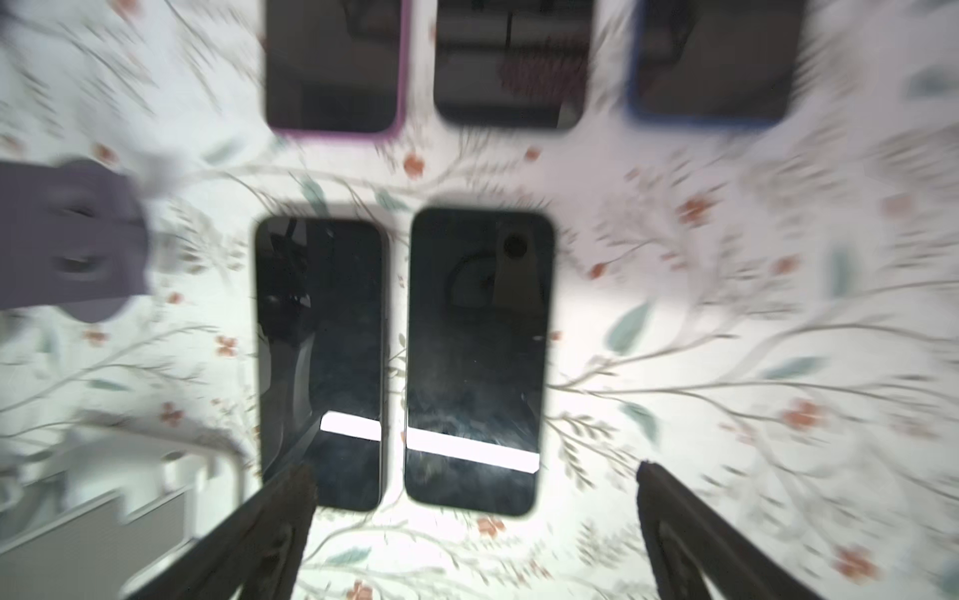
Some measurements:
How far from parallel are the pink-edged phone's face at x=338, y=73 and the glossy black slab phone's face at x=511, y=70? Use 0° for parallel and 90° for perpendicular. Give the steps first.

Normal (right, down, forward): [-0.10, 0.15, -0.98]
Other normal: [-0.10, 0.16, -0.98]
Result: 1°

